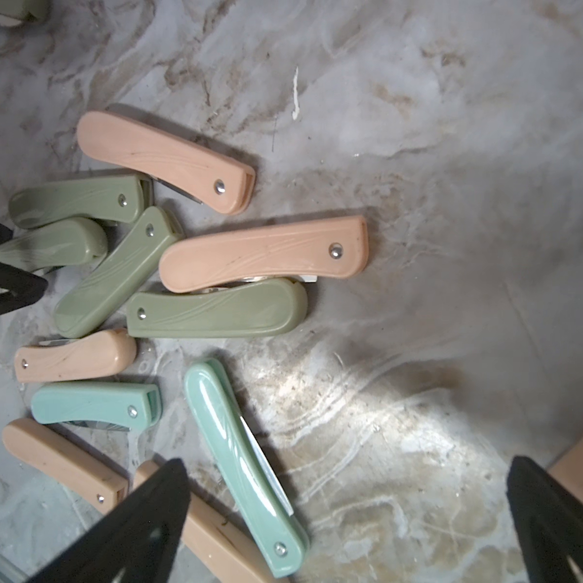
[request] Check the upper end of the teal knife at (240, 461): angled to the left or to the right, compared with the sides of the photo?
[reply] left
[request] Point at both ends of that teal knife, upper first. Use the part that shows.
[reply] (193, 364) and (295, 572)
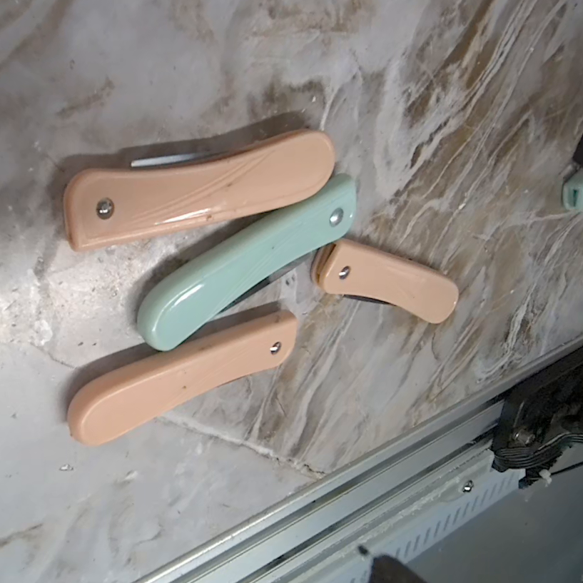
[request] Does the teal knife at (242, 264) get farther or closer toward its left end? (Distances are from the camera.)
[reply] closer
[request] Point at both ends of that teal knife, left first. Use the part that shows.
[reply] (138, 329) and (360, 190)
